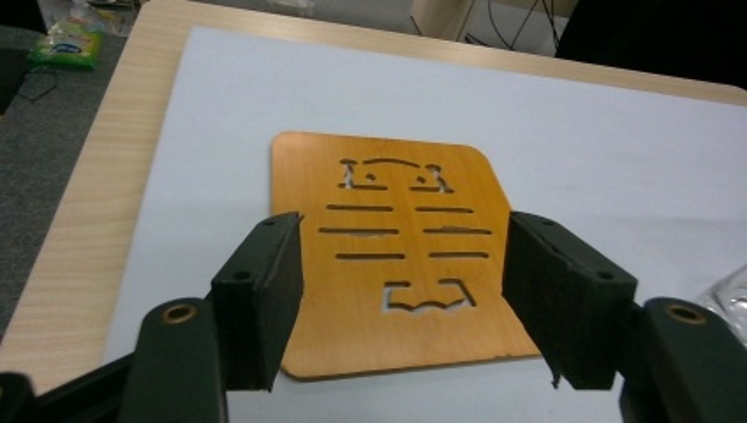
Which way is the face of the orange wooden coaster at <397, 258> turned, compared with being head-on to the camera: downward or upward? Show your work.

Normal (right, down, forward): x=0.23, y=-0.63, z=-0.74
Result: up

